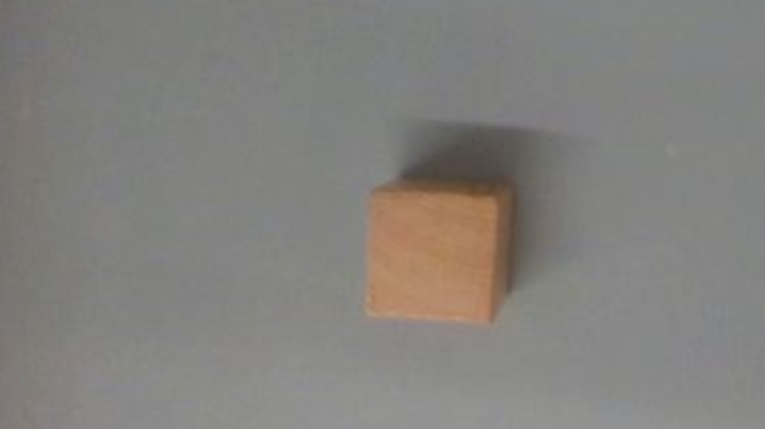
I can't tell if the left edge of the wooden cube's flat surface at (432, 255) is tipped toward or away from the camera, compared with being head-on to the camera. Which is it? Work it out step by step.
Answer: Normal (right, down, forward): [-0.23, 0.12, -0.97]
Result: Away.
